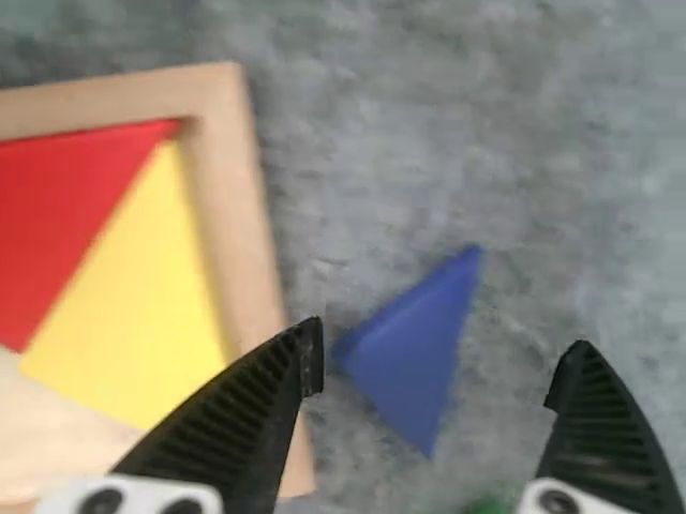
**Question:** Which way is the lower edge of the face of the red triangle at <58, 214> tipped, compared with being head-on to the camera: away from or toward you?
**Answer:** Away

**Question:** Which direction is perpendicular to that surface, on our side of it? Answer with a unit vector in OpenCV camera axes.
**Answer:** (0.12, 0.36, -0.93)

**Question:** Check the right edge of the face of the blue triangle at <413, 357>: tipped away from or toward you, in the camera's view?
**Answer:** Away

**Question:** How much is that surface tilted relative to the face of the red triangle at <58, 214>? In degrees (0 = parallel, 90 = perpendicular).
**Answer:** 6°

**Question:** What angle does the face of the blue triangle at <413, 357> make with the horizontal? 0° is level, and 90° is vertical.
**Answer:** 7°

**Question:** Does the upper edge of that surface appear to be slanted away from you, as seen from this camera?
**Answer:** No

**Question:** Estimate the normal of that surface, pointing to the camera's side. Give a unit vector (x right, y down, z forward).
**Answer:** (0.21, 0.38, -0.90)

